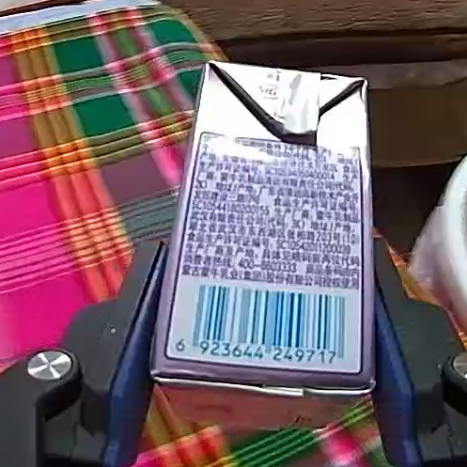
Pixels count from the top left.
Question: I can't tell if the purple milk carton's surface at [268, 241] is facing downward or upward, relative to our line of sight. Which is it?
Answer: Upward

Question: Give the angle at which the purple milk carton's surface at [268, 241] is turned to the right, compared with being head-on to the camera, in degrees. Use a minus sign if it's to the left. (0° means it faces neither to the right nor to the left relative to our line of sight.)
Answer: 6

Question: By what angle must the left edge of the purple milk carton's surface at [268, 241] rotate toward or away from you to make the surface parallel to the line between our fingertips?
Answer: Turn it away from me by 4 degrees

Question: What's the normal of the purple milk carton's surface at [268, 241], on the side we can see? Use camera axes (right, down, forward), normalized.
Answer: (0.05, -0.44, -0.89)

